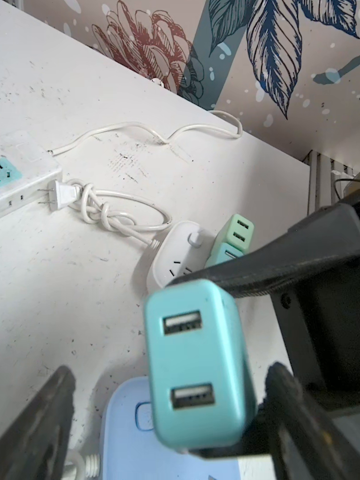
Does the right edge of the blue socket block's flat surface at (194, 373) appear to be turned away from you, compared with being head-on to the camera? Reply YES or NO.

NO

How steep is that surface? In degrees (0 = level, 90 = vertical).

39 degrees

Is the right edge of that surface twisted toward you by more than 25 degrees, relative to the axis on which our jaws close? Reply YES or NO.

NO

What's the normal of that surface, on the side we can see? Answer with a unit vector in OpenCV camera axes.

[-0.22, -0.23, -0.95]

